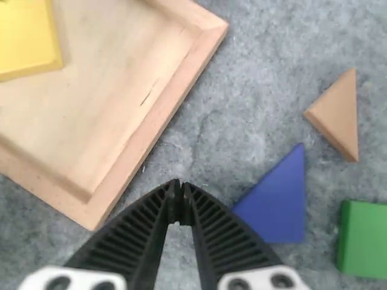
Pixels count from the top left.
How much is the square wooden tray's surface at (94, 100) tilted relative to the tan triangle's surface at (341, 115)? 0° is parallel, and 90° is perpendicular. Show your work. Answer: Normal (right, down, forward): (-0.01, -0.07, -1.00)
Other normal: (0.08, -0.10, -0.99)
Result: 5°
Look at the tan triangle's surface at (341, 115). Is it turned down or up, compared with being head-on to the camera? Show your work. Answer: Normal (right, down, forward): (0.08, -0.10, -0.99)
Result: Up
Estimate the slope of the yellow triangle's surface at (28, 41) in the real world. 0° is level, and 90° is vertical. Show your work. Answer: Normal (right, down, forward): (-0.01, -0.09, -1.00)
Up: (0.01, -0.06, -1.00)
Result: 2°
